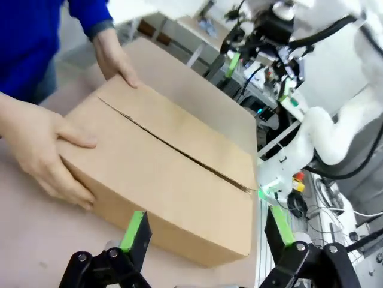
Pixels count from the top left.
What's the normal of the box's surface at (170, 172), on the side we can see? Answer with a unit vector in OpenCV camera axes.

x=0.54, y=-0.56, z=-0.63

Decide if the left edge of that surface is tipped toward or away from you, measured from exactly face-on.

toward

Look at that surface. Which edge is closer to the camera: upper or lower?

lower

